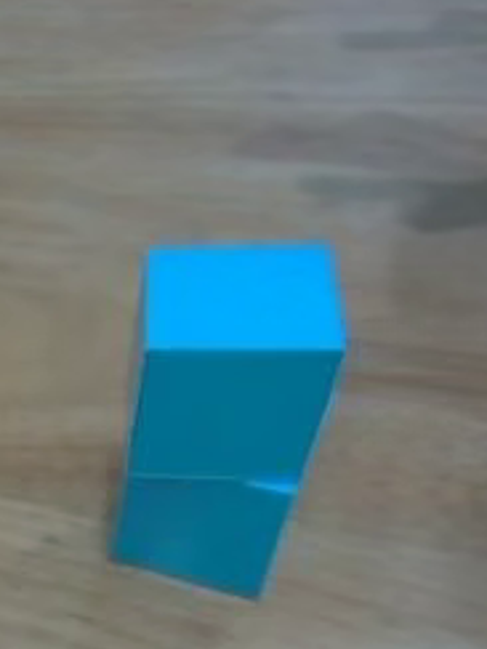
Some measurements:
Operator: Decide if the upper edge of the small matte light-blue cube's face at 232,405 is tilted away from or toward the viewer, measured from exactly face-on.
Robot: Toward.
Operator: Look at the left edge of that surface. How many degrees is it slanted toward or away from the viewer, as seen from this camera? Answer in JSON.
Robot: {"direction": "toward", "degrees": 3}
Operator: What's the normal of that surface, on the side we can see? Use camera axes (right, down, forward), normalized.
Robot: x=0.06, y=0.61, z=-0.79
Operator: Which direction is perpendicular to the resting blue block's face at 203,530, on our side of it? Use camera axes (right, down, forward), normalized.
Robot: x=-0.17, y=0.57, z=-0.80
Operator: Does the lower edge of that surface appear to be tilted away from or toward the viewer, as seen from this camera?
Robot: Away.
